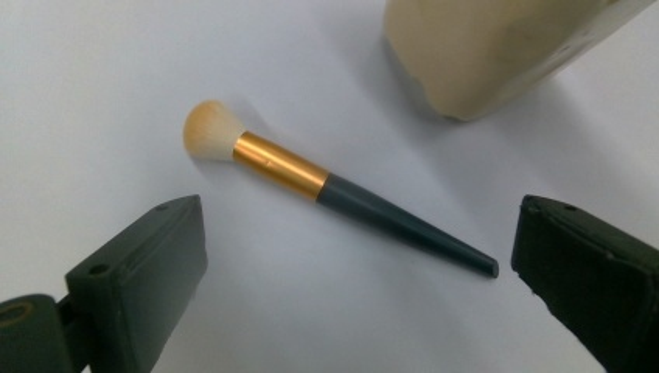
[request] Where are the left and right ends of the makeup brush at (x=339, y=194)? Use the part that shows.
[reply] (x=187, y=118) and (x=498, y=272)
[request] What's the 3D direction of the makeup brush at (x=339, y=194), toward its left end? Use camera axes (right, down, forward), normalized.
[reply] (-0.90, -0.44, -0.02)
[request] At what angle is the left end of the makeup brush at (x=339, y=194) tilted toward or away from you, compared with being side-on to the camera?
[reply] 4° toward me
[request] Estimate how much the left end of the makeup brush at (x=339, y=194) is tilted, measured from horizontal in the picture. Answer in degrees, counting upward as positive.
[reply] 26
